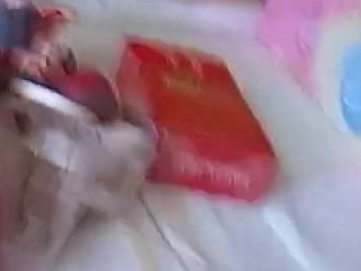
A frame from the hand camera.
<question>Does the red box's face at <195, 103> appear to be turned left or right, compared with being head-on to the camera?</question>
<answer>right</answer>
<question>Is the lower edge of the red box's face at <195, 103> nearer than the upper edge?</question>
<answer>yes</answer>
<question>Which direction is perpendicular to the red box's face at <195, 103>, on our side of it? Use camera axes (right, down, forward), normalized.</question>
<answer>x=0.36, y=-0.82, z=-0.44</answer>
